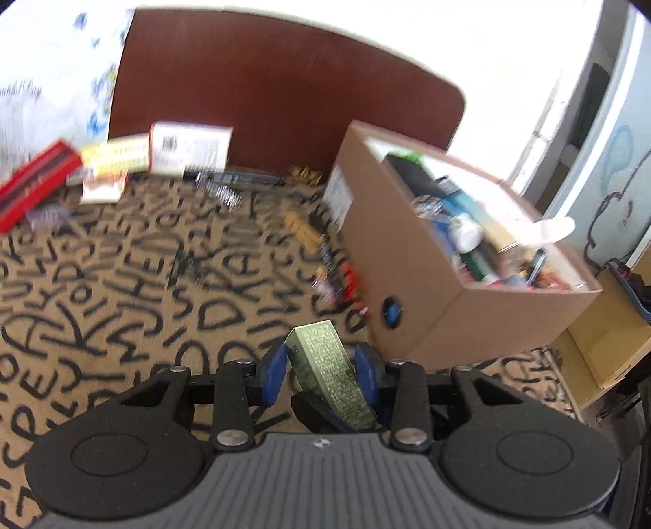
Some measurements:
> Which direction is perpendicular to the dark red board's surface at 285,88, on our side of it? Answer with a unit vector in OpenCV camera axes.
x=0.12, y=0.63, z=-0.77
